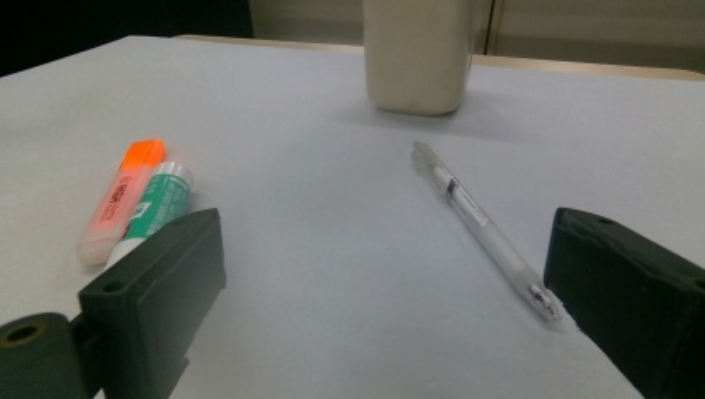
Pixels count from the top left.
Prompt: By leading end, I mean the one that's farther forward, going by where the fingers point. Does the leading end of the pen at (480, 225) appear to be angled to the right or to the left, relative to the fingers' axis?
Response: left

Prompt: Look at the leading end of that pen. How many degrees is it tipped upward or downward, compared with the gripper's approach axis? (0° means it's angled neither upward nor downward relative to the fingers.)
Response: 21 deg up

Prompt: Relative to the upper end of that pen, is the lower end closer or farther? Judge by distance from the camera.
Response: closer

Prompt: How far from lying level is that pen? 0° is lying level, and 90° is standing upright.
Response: 1 deg

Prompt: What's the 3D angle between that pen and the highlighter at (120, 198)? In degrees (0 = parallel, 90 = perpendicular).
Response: 4 deg

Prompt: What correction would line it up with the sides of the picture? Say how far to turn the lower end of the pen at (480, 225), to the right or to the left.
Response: turn it 39 deg left

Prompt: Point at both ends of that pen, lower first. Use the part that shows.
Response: (556, 320) and (414, 142)

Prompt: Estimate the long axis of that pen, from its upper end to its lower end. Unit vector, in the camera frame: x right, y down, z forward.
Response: x=0.26, y=0.60, z=-0.75

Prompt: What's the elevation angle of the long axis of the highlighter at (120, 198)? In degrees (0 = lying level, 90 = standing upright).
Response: 1 deg

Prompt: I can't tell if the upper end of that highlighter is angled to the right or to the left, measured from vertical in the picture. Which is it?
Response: right

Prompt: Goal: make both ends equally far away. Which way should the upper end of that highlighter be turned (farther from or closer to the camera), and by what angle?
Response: turn it 52 deg closer to the camera

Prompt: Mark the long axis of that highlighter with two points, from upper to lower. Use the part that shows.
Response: (152, 136) and (85, 265)

